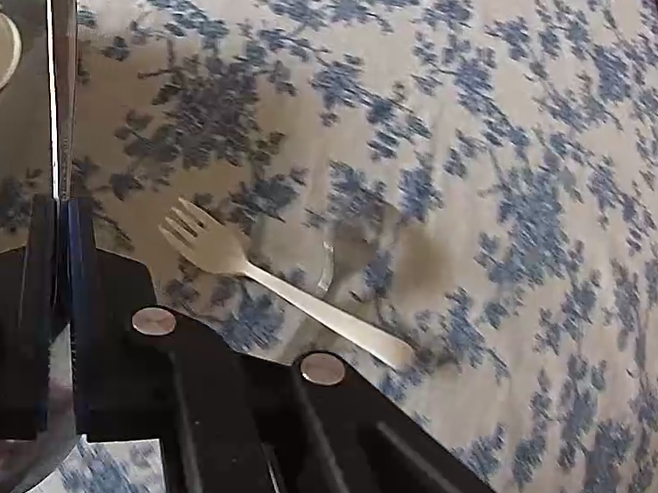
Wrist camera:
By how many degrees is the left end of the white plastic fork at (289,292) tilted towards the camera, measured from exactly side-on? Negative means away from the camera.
7
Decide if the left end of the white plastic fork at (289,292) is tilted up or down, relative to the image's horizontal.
Up.
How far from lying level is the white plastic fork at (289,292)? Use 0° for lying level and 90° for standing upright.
1°.
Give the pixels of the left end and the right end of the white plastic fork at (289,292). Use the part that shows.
(165,217) and (413,362)
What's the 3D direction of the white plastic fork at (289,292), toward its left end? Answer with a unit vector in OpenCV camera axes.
x=-0.86, y=-0.50, z=-0.13
